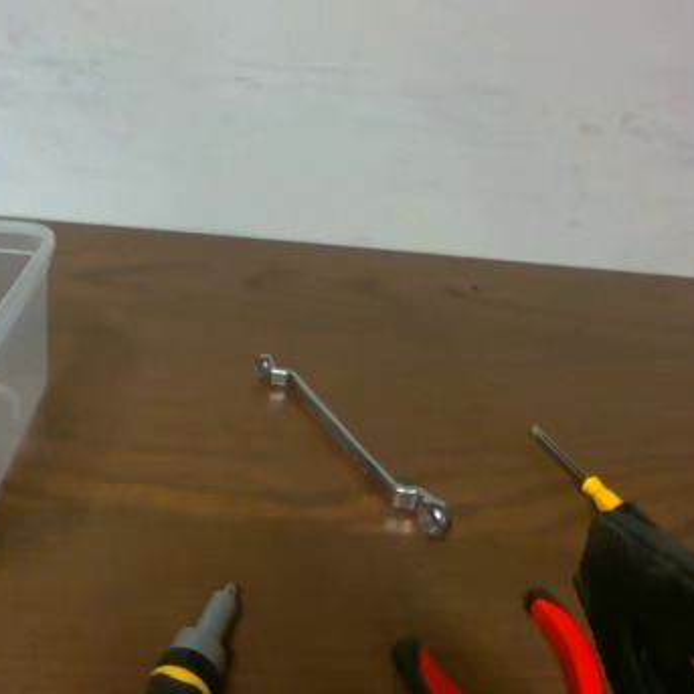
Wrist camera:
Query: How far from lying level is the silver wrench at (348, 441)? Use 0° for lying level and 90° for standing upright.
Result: 0 degrees.
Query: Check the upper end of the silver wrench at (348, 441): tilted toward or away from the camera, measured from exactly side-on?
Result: Away.
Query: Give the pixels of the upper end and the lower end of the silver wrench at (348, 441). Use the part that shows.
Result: (261, 352) and (442, 537)
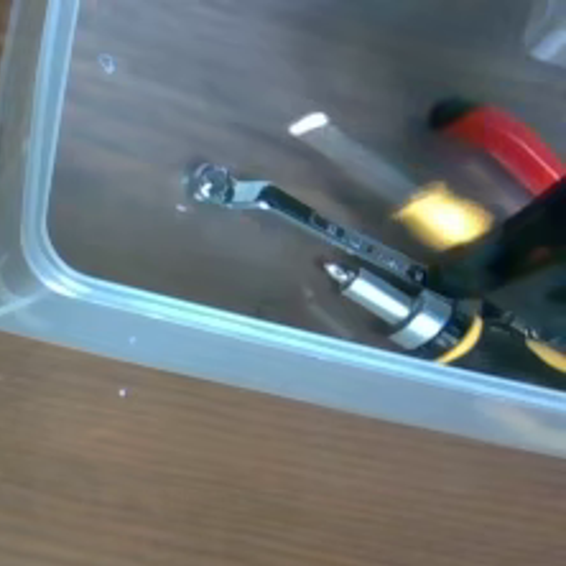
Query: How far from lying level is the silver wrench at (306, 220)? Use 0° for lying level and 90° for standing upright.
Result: 3 degrees.
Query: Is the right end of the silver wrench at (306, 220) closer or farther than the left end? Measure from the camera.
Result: Farther.
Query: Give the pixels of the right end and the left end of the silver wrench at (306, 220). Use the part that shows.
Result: (430, 276) and (194, 169)
